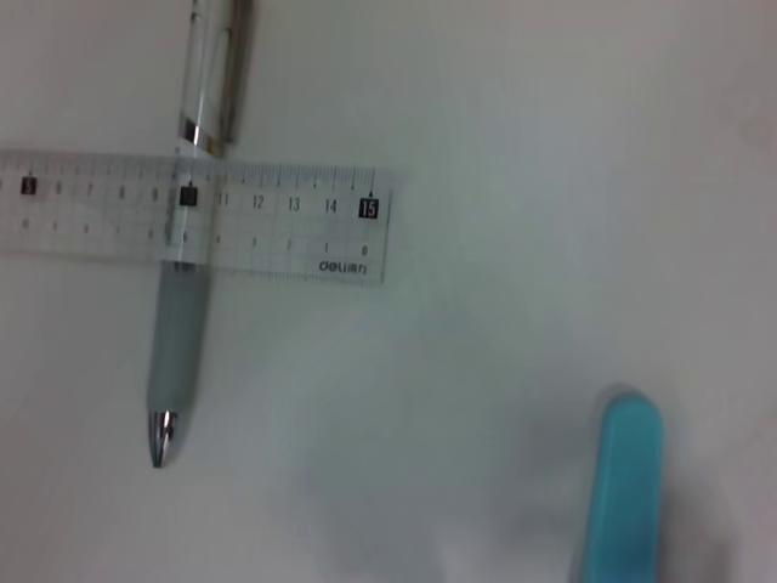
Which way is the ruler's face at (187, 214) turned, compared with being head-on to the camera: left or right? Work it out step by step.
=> Normal (right, down, forward): [-0.28, -0.04, -0.96]
Result: left
